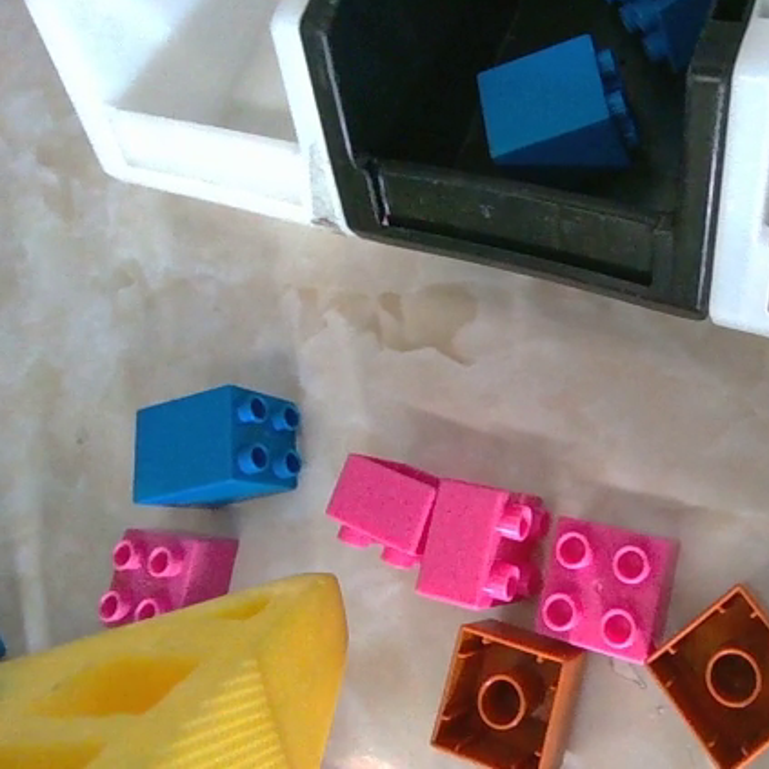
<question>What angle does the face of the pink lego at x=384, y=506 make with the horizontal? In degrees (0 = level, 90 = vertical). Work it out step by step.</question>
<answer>Normal (right, down, forward): [-0.52, -0.22, -0.83]
Up: [-0.53, -0.20, -0.82]
Result: 1°</answer>
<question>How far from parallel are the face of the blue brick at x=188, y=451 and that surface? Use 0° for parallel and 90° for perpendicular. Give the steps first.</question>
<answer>Normal (right, down, forward): [-0.53, -0.19, -0.83]
Other normal: [-0.52, -0.22, -0.83]
Result: 2°</answer>
